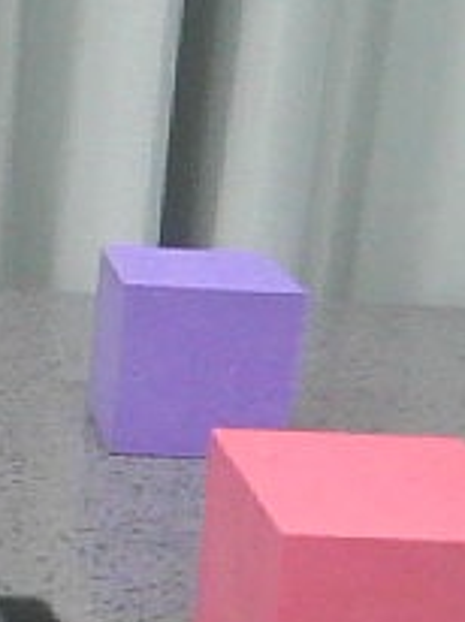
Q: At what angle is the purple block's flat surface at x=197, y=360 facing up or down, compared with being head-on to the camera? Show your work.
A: Normal (right, down, forward): [0.21, 0.29, -0.93]
Result: 19° down
